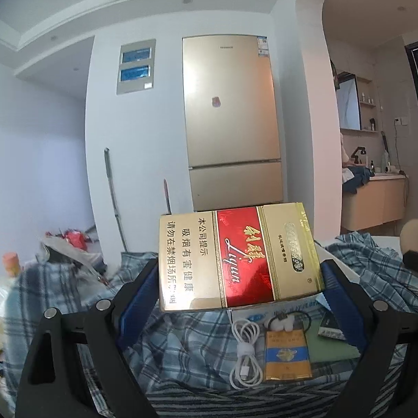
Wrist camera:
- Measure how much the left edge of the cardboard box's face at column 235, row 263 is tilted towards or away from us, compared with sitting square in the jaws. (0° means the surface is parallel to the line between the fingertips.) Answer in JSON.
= {"direction": "towards", "degrees": 3}
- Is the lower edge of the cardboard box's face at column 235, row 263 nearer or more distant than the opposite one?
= Nearer
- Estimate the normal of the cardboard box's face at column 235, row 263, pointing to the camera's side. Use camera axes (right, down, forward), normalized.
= (-0.07, -0.50, -0.86)
